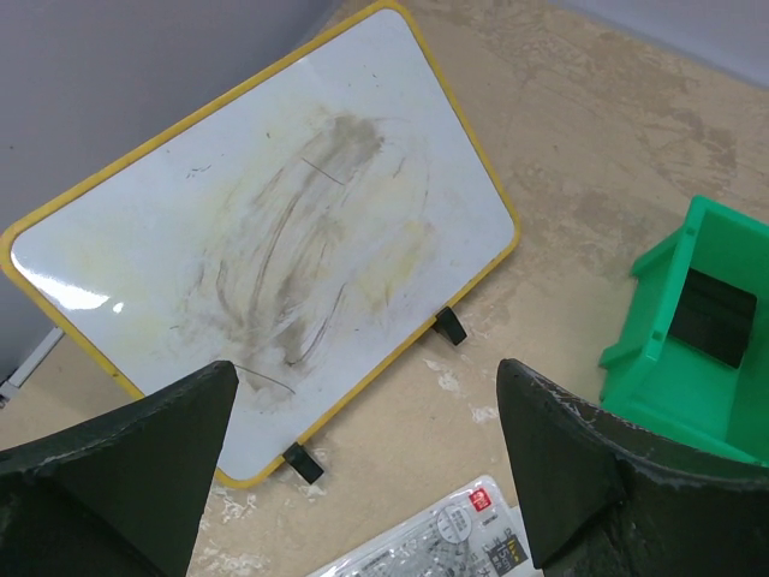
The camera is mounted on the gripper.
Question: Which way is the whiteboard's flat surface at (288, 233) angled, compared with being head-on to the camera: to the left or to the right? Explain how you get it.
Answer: Normal (right, down, forward): x=0.43, y=0.10, z=-0.90
Result: To the right

